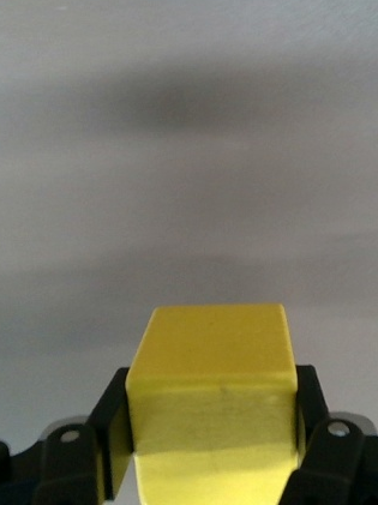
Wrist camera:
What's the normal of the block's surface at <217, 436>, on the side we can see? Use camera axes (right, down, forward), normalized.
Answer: (-0.10, 0.32, -0.94)
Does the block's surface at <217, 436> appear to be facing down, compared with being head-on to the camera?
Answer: yep
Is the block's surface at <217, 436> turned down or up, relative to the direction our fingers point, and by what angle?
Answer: 8° down
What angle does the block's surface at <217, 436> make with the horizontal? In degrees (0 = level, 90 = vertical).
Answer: 8°
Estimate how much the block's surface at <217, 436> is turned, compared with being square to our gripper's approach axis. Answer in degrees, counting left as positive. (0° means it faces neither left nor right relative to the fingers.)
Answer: 0
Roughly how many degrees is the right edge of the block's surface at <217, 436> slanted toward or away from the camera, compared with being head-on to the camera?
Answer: 2° toward
